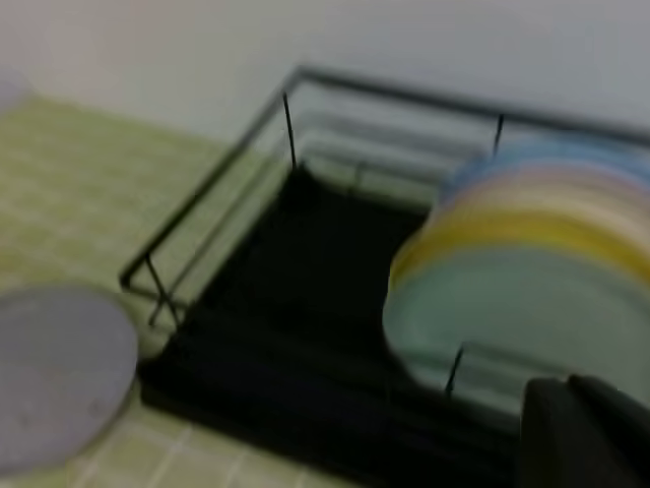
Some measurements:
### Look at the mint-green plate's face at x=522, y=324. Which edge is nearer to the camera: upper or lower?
upper

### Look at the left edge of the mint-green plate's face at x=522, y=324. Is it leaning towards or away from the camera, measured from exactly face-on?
away

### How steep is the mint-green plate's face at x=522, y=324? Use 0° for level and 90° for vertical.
72°

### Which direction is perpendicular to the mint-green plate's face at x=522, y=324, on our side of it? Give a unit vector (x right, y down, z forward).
x=-0.46, y=0.43, z=-0.77

